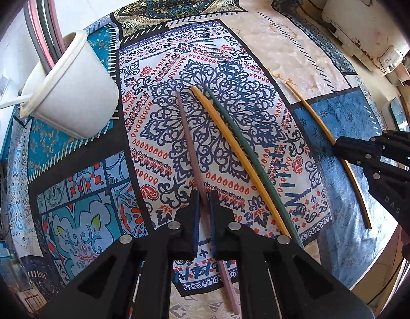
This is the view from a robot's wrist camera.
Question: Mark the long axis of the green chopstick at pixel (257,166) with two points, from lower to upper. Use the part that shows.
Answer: (301,250) and (204,86)

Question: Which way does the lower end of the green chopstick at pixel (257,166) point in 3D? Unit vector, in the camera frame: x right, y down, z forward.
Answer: (0.48, 0.85, -0.20)

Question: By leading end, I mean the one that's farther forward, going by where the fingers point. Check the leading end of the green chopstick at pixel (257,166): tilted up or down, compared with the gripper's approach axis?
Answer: Up

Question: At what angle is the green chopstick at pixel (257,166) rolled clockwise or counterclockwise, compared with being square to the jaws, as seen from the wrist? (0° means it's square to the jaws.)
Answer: 33 deg counterclockwise

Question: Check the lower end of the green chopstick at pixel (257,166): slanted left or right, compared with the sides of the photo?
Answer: Right

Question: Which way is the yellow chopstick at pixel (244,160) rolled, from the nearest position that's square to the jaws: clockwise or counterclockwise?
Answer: Counterclockwise

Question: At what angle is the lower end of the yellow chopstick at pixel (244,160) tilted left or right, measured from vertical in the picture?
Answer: 32 deg right

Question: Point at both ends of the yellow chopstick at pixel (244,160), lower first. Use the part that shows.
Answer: (288,239) and (193,85)

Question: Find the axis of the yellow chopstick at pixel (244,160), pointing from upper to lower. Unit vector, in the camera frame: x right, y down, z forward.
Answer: (0.50, 0.85, -0.18)

